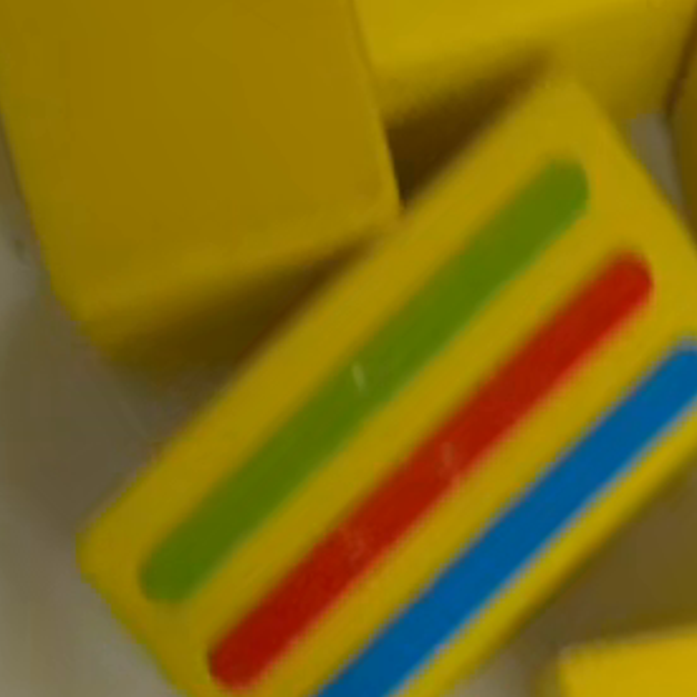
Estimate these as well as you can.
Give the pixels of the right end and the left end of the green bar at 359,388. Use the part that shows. 584,170 and 148,594
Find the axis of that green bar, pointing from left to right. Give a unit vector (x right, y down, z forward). [0.76, -0.63, 0.15]
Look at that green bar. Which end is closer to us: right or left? Left
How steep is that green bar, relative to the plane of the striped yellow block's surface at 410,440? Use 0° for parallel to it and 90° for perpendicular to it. 1 degree
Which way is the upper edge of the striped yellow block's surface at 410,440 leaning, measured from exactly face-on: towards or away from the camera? Away
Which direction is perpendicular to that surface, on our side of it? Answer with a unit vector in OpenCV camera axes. [0.00, -0.21, -0.98]
